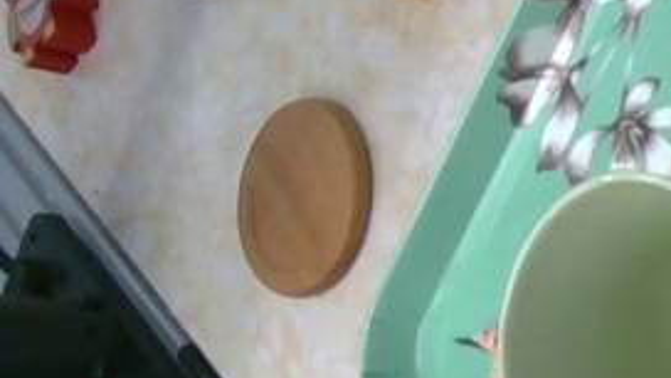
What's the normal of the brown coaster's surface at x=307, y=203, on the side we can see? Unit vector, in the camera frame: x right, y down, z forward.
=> x=-0.85, y=-0.12, z=-0.51
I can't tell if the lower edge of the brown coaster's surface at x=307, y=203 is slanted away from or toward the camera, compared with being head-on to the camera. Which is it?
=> Toward the camera
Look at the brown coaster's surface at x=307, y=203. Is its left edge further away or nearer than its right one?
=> Further away
